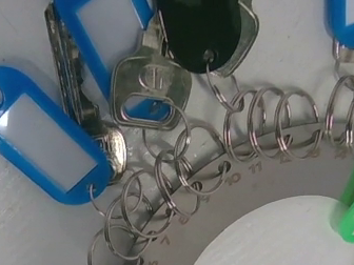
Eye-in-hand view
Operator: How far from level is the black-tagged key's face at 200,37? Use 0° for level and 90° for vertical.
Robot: 3°
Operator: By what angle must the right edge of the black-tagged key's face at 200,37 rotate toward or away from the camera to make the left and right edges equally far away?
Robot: turn it 21° toward the camera
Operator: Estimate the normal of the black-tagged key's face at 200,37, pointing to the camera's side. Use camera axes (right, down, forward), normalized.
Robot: [0.31, 0.25, -0.92]
